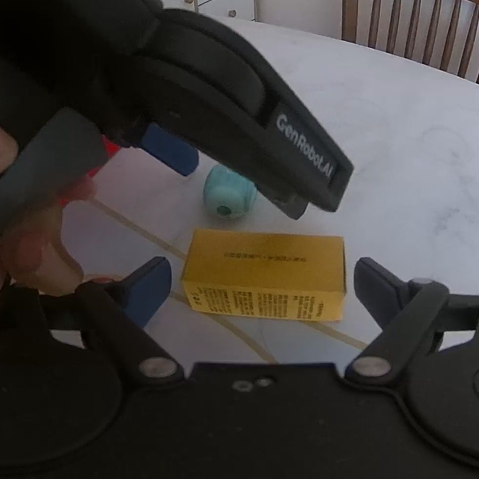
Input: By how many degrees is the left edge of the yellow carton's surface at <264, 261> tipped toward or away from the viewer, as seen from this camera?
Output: Away by 3 deg
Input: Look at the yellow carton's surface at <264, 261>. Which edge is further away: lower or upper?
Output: Upper
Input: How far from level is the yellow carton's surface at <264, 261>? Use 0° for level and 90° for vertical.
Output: 2 deg
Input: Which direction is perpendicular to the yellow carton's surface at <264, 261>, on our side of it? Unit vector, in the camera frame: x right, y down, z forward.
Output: (-0.09, -0.60, -0.79)
